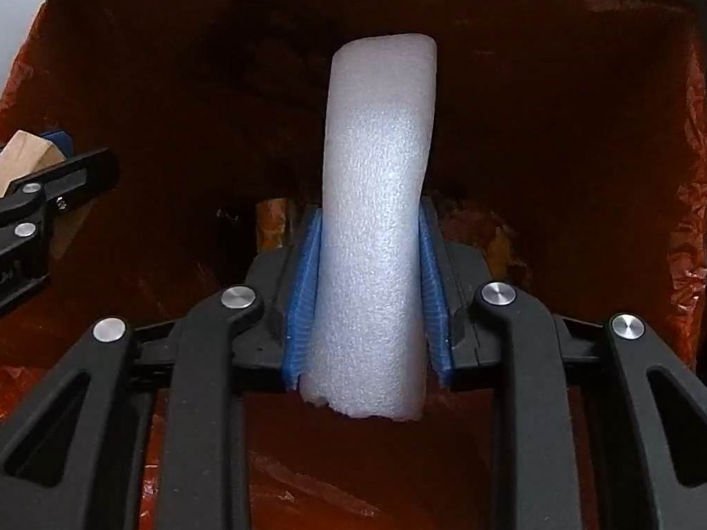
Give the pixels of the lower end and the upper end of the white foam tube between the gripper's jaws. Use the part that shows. <359, 419> and <381, 32>
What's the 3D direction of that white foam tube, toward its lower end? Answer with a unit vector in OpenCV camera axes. (-0.07, 0.97, -0.22)
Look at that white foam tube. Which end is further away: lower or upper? The upper end
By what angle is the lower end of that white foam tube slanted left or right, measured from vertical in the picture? 3 degrees left
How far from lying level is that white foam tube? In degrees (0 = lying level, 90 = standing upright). 12 degrees
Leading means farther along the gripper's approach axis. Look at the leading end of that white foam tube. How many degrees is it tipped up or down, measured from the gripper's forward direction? 42 degrees up
